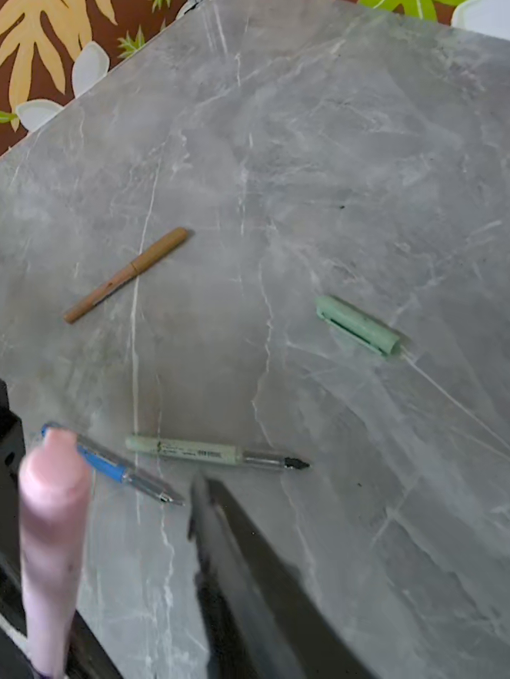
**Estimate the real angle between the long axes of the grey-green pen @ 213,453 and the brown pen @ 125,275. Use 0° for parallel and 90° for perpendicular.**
41°

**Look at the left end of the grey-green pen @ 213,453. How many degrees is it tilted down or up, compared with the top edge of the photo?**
7° up

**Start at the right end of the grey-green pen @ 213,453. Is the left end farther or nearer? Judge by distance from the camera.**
farther

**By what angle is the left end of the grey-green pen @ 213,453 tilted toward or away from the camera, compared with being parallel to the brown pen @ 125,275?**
14° away

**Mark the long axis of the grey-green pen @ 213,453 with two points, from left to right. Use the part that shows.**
125,442 and 309,464

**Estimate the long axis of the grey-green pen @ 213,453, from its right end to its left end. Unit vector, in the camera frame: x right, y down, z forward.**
[-0.99, 0.03, 0.15]

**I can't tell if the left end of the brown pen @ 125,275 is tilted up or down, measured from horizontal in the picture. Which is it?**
down

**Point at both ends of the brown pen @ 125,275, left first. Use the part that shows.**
65,321 and 187,228

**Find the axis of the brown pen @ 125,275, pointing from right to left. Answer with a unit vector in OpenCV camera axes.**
[-0.78, 0.60, -0.18]

